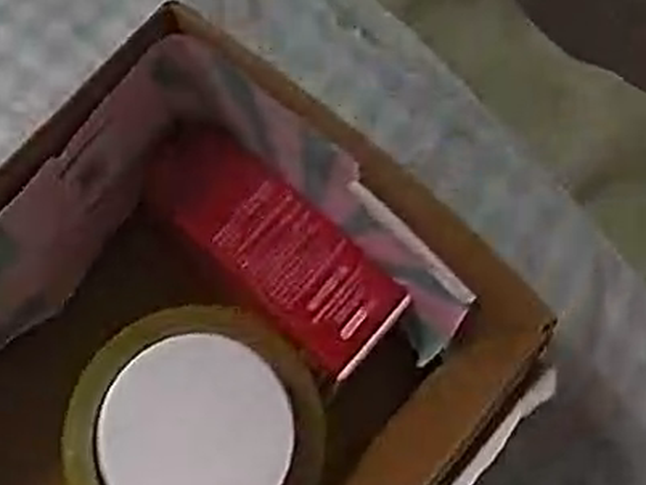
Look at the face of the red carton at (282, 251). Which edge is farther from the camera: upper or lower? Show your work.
Normal (right, down, forward): x=0.10, y=-0.36, z=-0.93
Result: The upper edge.
